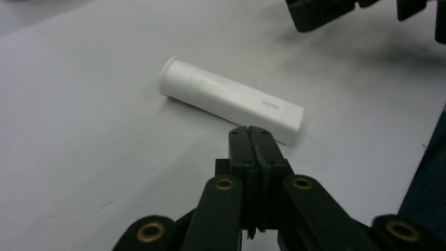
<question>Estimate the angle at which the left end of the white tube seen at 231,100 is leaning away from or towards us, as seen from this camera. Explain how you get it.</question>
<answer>Ends: left 161,75; right 300,126
Axis, right to left (right, down, forward): x=-0.93, y=-0.35, z=0.11
Result: Away by 7 degrees.</answer>
